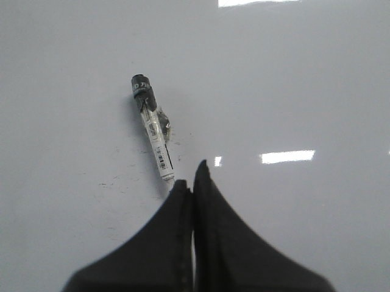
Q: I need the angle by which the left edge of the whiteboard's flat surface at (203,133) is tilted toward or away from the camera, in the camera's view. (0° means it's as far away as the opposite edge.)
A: Toward by 2 degrees.
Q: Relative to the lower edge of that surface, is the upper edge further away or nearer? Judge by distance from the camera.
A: Further away.
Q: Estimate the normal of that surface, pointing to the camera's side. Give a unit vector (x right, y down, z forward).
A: x=0.00, y=-0.11, z=-0.99
